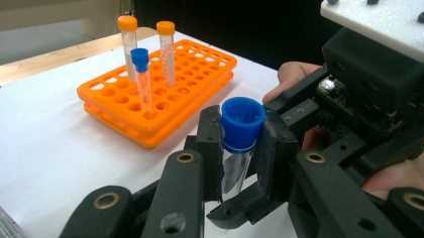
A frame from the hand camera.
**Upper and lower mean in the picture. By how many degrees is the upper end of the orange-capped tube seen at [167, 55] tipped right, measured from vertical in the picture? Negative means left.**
-4

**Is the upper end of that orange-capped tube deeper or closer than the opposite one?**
closer

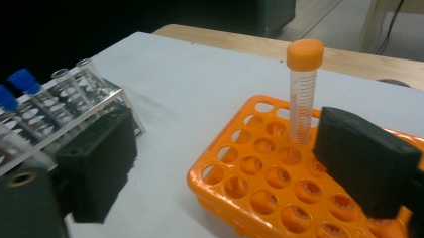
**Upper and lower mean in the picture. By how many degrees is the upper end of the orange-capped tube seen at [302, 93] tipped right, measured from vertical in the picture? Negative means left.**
4

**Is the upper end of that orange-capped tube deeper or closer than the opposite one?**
closer

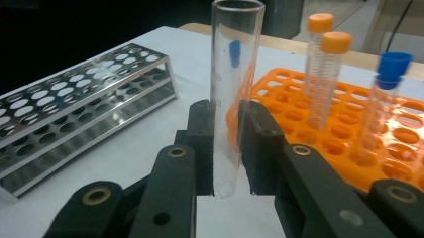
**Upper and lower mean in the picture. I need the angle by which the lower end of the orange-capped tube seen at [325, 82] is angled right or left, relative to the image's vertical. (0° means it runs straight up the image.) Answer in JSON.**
{"direction": "left", "degrees": 12}

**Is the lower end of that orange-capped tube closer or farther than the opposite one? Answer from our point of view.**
farther

